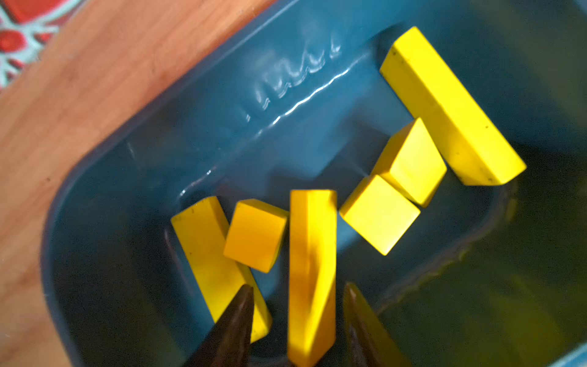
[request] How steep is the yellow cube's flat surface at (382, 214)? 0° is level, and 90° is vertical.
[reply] 2°
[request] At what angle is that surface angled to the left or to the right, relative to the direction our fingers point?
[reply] to the left by 7°
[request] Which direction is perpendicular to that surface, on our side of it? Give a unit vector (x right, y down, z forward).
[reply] x=-0.12, y=0.00, z=-0.99
